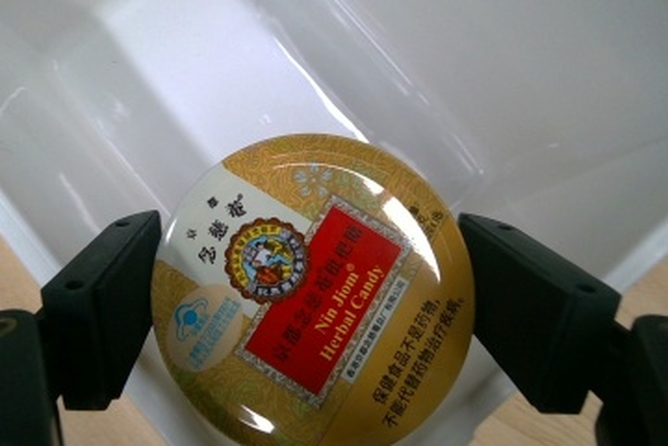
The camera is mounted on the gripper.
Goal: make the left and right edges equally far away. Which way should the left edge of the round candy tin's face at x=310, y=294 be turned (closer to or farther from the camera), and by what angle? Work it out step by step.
Normal (right, down, forward): [0.12, -0.04, -0.99]
Result: Turn it farther from the camera by 4°
